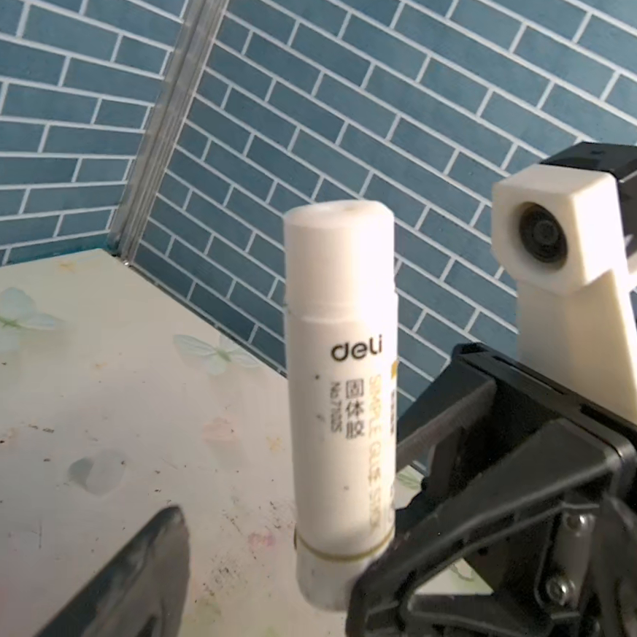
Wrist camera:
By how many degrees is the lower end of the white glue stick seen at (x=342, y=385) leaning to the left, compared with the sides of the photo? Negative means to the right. -1
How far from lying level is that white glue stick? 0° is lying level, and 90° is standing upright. 62 degrees.
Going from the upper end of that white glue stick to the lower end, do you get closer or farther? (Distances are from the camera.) Farther.
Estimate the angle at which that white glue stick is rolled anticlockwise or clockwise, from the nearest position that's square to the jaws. 0 degrees.
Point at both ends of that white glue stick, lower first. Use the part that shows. (x=347, y=609) and (x=338, y=201)
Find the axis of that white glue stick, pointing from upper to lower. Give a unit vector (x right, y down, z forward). x=0.05, y=0.93, z=0.37
